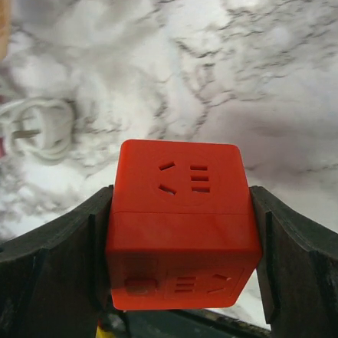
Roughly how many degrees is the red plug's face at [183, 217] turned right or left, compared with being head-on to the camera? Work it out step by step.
Normal (right, down, forward): [0.06, -0.69, -0.72]
Result: 6 degrees right

